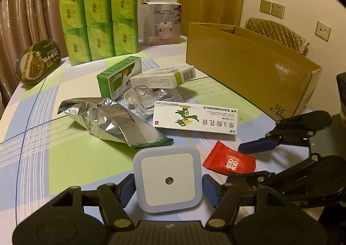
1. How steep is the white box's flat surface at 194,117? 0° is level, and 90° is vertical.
43°
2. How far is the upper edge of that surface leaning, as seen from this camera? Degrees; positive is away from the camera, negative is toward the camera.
6
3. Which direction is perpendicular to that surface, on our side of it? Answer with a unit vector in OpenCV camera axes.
(-0.03, -0.08, -1.00)
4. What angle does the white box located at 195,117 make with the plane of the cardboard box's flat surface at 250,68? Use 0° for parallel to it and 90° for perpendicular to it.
51°
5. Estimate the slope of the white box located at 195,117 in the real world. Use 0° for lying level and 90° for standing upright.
0°
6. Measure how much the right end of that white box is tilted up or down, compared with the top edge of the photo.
6° down
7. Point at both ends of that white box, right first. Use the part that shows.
237,123 and 153,114
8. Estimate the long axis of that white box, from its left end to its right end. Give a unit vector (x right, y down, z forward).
(0.99, 0.09, -0.04)
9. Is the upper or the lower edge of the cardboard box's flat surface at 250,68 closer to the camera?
the upper edge
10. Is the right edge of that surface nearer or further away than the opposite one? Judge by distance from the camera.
nearer
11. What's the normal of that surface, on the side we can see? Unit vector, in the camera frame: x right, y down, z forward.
(-0.83, 0.38, -0.42)
